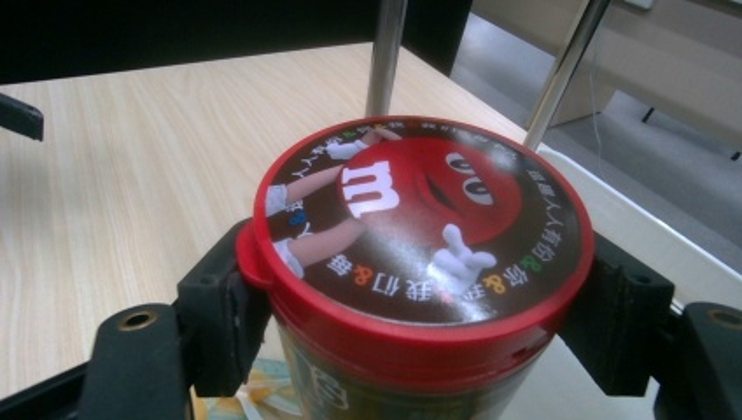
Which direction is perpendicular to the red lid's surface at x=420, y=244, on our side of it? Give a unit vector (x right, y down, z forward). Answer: x=0.05, y=-0.71, z=-0.70
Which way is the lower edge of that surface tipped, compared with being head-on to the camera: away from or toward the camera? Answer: Toward.
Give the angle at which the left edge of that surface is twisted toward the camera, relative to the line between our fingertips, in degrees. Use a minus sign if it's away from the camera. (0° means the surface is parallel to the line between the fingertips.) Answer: 2
